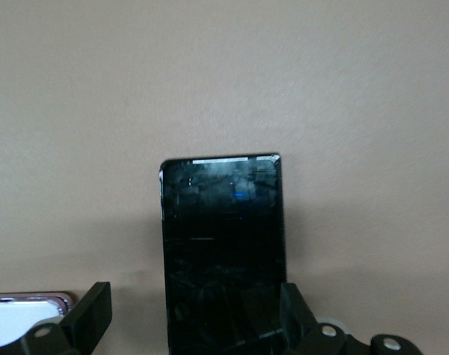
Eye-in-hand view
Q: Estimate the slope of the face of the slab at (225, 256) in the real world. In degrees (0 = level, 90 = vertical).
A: 1°
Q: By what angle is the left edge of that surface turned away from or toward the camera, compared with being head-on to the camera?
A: away by 2°
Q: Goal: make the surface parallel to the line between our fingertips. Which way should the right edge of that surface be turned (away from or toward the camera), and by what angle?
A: turn it away from the camera by 4°
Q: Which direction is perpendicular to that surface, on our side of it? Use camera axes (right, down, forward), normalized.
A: x=-0.04, y=0.00, z=-1.00
